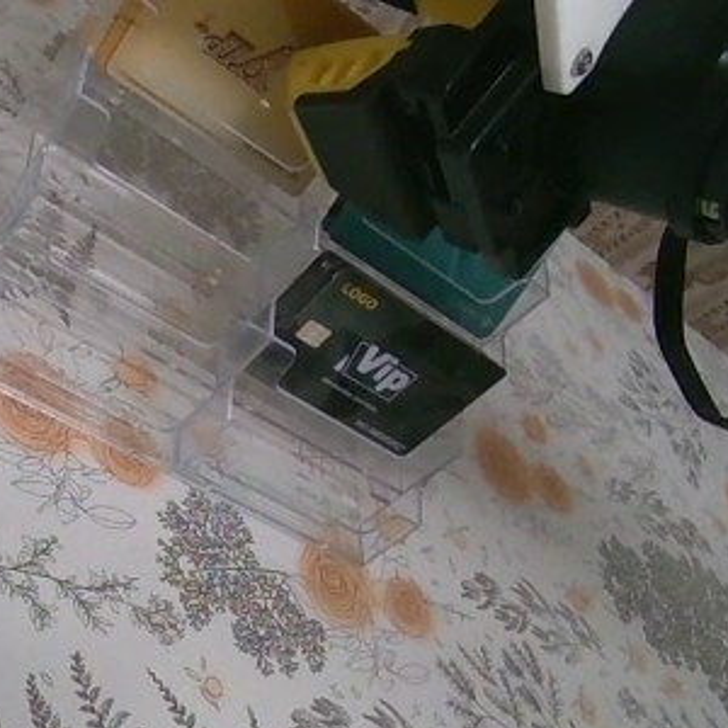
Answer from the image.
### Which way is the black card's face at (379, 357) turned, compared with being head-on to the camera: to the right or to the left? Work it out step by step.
Normal (right, down, forward): (0.18, 0.59, -0.78)
Result: right

